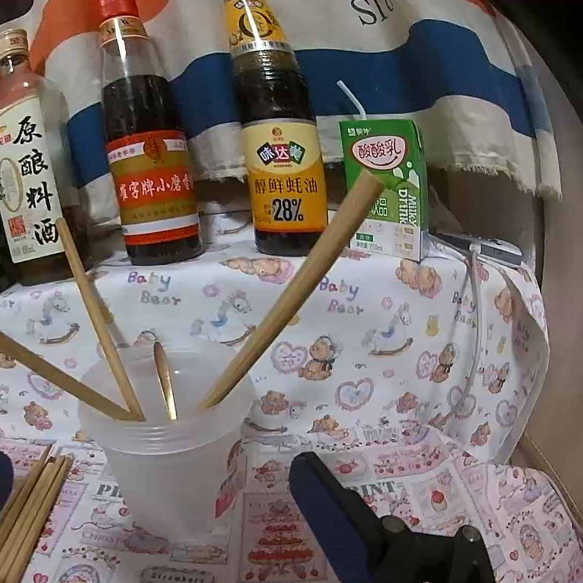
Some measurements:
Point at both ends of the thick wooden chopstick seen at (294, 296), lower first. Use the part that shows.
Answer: (203, 411) and (375, 177)
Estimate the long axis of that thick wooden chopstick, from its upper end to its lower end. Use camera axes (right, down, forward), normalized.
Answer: x=-0.53, y=0.71, z=0.46
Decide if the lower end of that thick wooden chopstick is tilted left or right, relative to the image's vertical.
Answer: Left.
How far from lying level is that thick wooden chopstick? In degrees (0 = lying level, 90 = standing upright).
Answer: 54 deg.
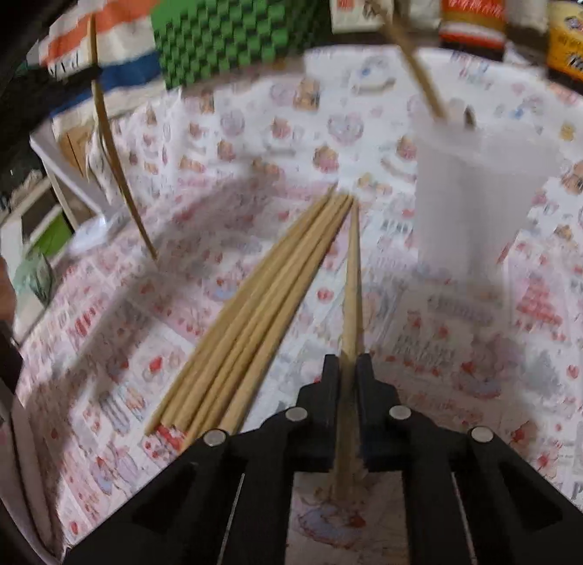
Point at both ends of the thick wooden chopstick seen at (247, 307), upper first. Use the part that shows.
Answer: (330, 192) and (178, 429)
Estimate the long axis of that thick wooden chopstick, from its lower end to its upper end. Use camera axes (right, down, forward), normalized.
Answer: x=0.44, y=-0.71, z=0.55
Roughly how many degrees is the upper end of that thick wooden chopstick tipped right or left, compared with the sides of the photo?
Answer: Right by 33 deg.
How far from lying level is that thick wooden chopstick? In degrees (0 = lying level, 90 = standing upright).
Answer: 0 deg.
